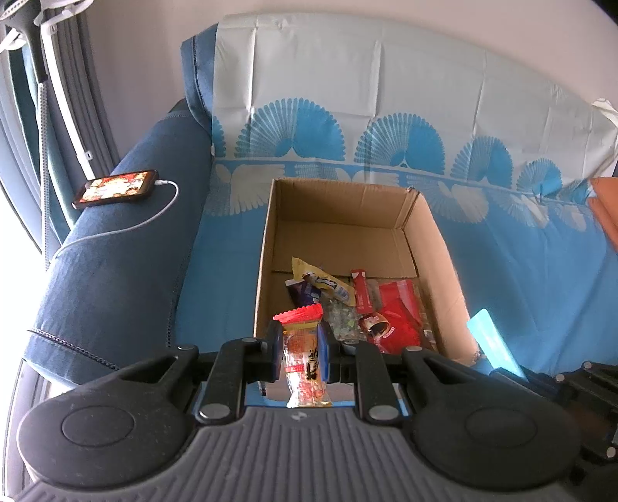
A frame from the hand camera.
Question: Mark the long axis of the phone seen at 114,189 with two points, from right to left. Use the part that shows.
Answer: 159,181 and 71,199

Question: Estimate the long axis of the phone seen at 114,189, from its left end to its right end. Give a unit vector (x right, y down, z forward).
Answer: x=0.97, y=-0.12, z=0.23

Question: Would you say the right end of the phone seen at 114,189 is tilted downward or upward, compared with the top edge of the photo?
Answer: Upward

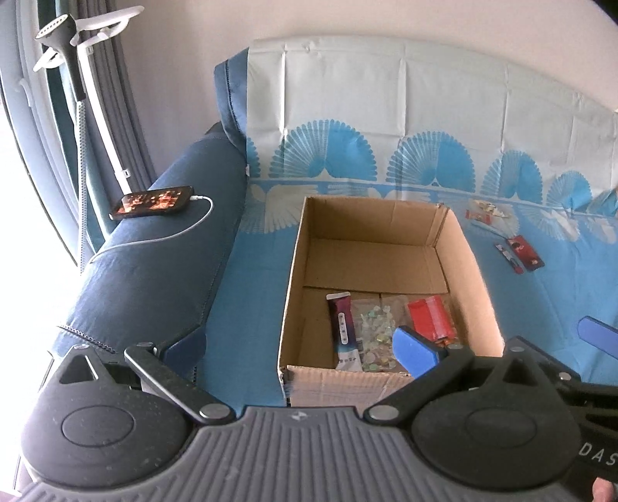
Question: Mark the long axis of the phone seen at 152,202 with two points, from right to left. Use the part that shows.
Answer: 194,197 and 110,209

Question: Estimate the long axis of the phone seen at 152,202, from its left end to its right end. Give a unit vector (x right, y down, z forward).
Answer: x=0.99, y=-0.07, z=0.07

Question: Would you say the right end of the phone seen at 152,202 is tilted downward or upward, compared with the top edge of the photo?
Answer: Upward

